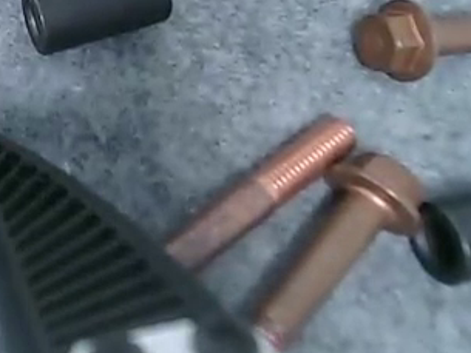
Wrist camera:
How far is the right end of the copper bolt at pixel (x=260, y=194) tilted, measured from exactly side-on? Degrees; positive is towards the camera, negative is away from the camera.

-30

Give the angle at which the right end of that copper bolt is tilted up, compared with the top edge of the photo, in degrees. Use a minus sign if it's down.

38

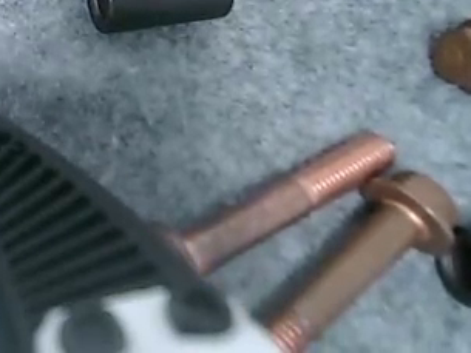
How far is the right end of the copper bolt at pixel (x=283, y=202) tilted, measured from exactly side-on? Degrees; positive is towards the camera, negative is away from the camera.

-33

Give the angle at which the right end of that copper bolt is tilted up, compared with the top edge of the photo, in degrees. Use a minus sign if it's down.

30

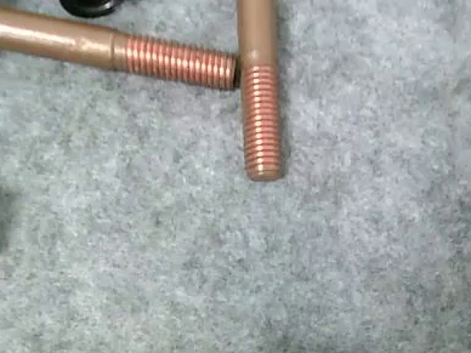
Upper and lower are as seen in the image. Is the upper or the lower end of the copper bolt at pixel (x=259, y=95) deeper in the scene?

Upper.

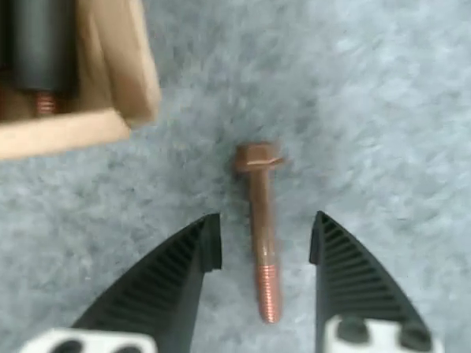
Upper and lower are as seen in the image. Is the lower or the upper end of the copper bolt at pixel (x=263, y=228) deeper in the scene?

Lower.

